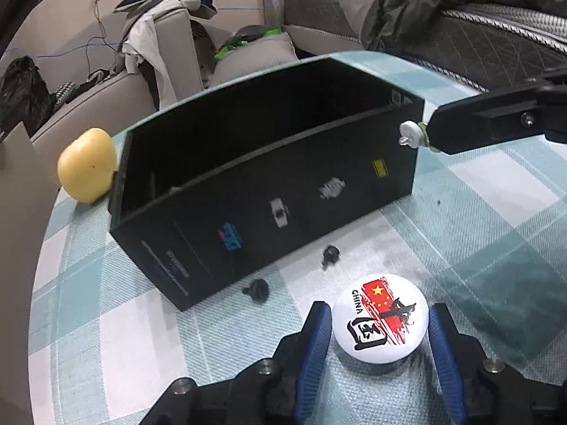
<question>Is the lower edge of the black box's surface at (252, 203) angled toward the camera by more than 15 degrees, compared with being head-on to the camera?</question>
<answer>No</answer>
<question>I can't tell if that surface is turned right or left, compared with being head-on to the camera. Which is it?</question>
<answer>Right</answer>
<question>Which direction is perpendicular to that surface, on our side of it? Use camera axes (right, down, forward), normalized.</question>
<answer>x=0.39, y=0.58, z=-0.72</answer>
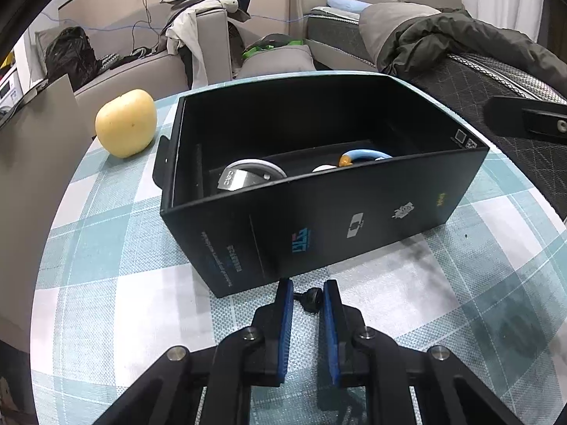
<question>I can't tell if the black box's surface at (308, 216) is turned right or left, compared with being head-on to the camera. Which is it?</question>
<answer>Right</answer>
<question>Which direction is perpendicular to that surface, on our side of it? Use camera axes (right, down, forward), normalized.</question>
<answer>x=0.30, y=0.70, z=-0.65</answer>
